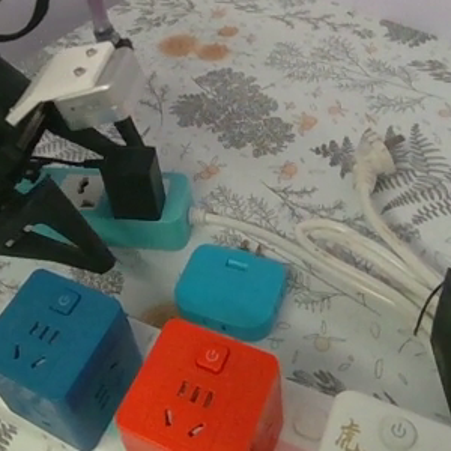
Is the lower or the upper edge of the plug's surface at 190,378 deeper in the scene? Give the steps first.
Normal (right, down, forward): [-0.08, -0.63, -0.77]
Result: Upper.
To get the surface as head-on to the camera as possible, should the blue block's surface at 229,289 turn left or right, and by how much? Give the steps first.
Normal (right, down, forward): [-0.10, -0.64, -0.76]
Result: Turn it 6 degrees right.
